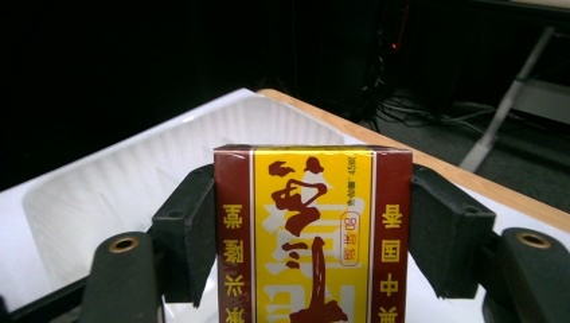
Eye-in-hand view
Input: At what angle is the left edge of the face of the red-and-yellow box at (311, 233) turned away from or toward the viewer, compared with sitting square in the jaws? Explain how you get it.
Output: Normal (right, down, forward): x=0.00, y=0.06, z=-1.00
Line between the fingertips: x=1.00, y=0.01, z=0.01
Result: 1° away
